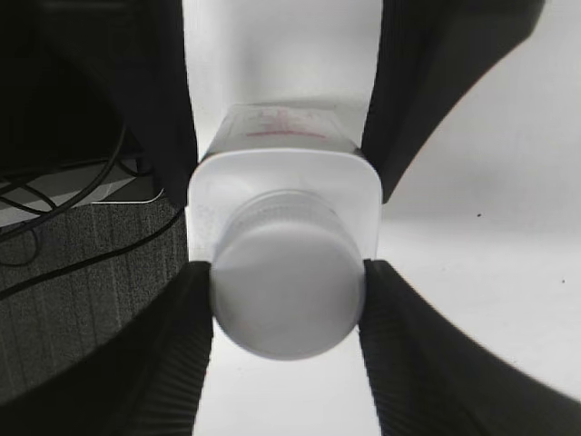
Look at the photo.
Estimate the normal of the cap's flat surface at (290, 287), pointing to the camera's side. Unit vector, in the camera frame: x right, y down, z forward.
x=0.02, y=0.34, z=-0.94
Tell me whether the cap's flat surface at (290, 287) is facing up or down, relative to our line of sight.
down
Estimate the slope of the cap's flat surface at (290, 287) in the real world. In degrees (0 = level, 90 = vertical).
3 degrees
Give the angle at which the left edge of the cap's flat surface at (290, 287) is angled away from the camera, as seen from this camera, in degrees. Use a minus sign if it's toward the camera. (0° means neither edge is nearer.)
-1
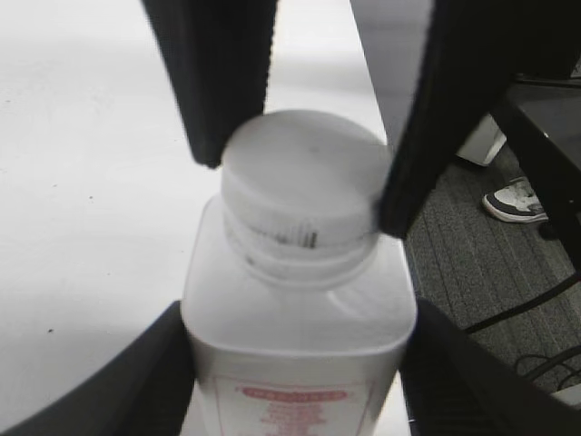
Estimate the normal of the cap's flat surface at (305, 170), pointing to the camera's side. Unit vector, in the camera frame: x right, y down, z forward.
x=0.12, y=-0.61, z=-0.78
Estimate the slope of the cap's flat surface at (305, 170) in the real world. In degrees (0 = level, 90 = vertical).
6 degrees
